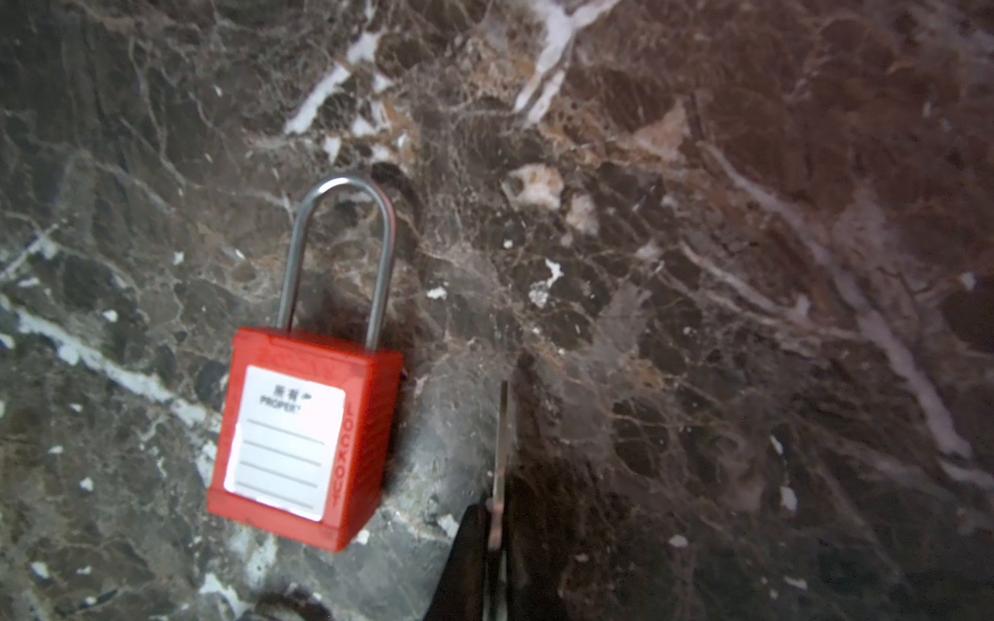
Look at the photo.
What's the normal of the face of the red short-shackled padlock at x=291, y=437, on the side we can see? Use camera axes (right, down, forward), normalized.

x=-0.11, y=-0.03, z=-0.99

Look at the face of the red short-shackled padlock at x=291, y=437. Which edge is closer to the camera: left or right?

Right.

